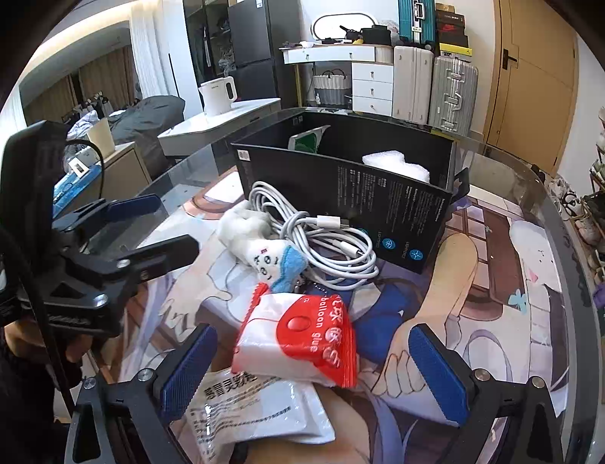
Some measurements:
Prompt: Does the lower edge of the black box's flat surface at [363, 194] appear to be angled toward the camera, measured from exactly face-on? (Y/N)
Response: N

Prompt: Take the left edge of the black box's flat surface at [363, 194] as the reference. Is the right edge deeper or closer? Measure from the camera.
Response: closer

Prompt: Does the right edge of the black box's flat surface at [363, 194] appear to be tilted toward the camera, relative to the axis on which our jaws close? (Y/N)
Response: Y

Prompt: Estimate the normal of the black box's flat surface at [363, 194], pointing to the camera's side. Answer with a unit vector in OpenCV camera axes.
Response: (-0.54, 0.59, -0.60)

